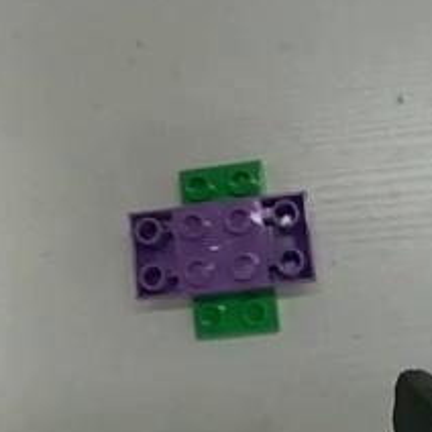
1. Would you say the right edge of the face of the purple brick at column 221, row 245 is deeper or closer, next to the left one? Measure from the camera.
closer
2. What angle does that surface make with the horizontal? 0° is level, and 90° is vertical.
1 degree
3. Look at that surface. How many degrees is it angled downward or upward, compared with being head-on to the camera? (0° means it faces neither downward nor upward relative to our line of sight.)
upward by 5 degrees
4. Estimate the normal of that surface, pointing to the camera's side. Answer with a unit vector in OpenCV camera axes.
x=-0.15, y=-0.12, z=-0.98
